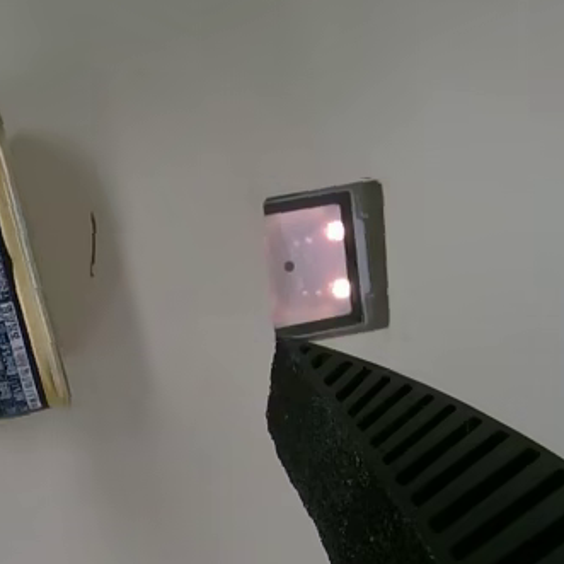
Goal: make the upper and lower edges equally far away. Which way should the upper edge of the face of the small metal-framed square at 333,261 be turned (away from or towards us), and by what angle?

turn it away from us by 4°

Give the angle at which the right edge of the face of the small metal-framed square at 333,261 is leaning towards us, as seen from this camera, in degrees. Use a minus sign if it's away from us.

-28

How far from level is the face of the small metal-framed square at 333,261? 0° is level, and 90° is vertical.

0°

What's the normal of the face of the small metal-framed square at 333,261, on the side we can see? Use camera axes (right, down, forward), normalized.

x=0.41, y=0.09, z=-0.91

